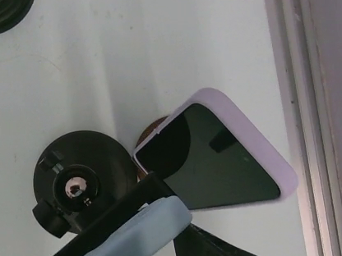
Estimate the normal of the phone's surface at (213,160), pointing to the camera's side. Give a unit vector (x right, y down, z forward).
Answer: [-0.69, 0.58, -0.44]
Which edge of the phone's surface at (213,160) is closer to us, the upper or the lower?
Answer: upper
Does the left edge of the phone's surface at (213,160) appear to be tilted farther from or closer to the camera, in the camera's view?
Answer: farther
